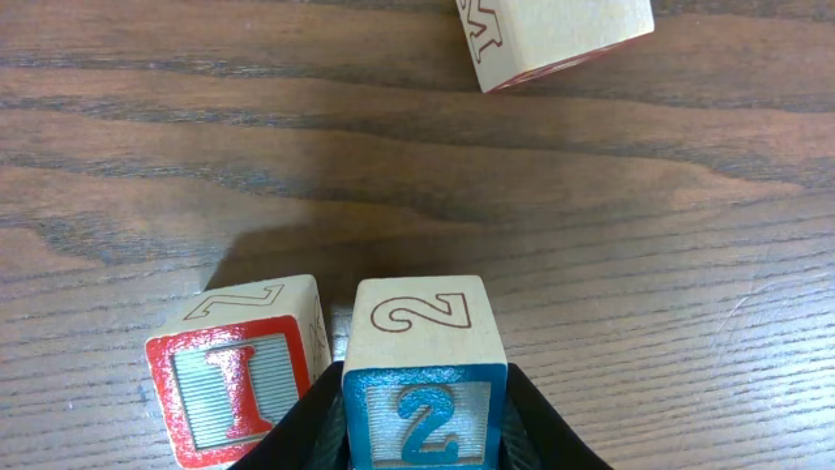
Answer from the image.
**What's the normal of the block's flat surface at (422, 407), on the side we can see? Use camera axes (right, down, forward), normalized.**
x=0.05, y=0.32, z=-0.94

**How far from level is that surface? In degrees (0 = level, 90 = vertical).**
10 degrees

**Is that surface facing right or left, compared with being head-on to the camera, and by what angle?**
right by 5 degrees

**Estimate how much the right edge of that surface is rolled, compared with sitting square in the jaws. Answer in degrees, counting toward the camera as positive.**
-4

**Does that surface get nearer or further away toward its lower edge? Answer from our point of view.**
further away

